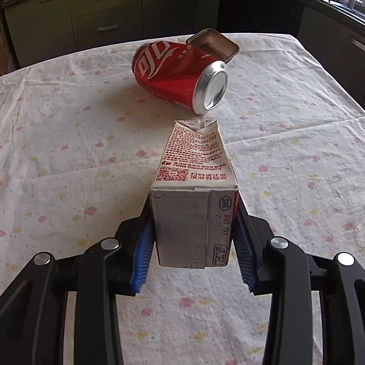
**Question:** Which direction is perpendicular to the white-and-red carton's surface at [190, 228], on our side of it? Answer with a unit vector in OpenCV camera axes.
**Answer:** x=-0.08, y=0.58, z=-0.81

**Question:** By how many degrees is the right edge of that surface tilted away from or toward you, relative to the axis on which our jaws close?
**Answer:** Toward by 3 deg.

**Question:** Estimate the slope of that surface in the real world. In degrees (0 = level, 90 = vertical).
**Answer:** 67 deg.

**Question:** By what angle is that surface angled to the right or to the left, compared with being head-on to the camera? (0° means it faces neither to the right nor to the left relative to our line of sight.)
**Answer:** Left by 4 deg.

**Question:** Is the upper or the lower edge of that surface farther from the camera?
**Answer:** Lower.

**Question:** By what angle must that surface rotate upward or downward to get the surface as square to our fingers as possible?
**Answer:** Turn it up by 11 deg.

